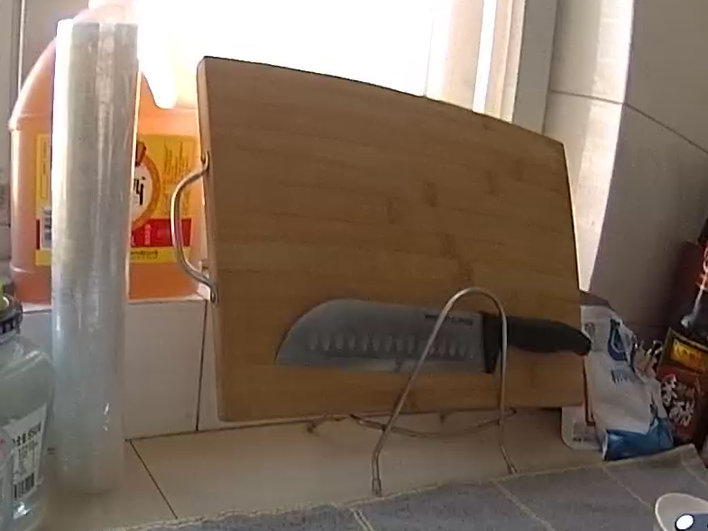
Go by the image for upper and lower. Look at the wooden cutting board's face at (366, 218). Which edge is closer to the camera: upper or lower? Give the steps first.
Normal (right, down, forward): (0.55, -0.16, -0.82)
Result: lower
